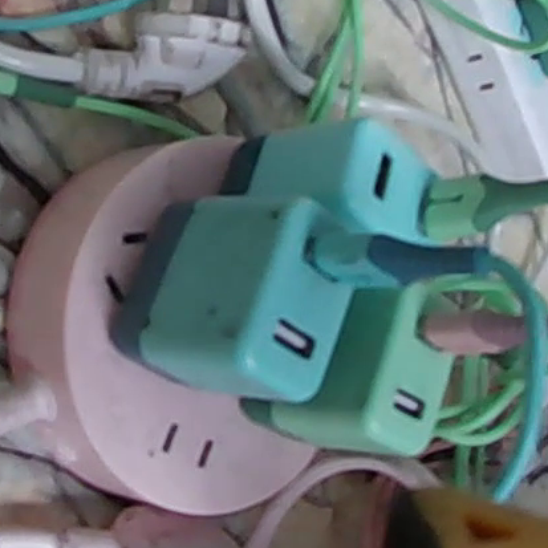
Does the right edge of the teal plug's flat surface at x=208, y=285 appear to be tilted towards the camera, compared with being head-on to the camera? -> yes
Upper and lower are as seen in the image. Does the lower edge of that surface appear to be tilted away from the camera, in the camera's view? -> no
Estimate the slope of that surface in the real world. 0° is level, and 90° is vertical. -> 85°
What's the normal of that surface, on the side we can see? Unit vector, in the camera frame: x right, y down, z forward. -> (-0.60, -0.41, -0.69)
